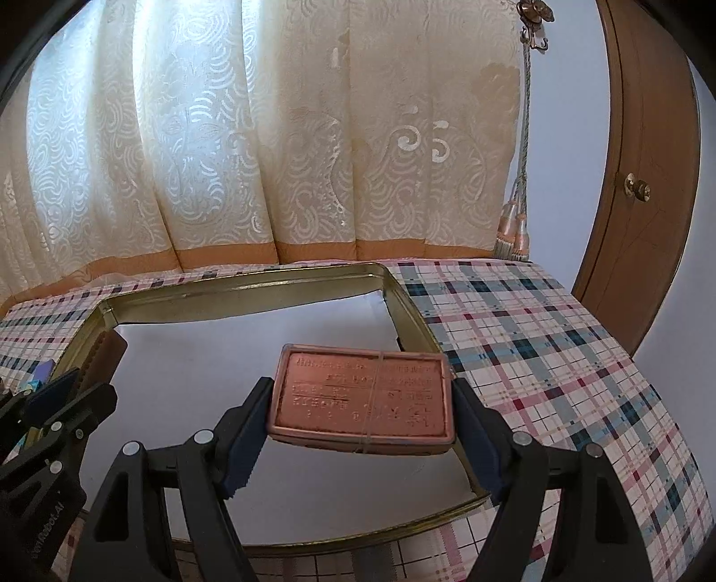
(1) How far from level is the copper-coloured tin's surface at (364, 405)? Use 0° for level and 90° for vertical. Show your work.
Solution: Normal (right, down, forward): (0.00, -0.72, -0.70)
Up: (0.05, -0.83, -0.55)
Result: 11 degrees
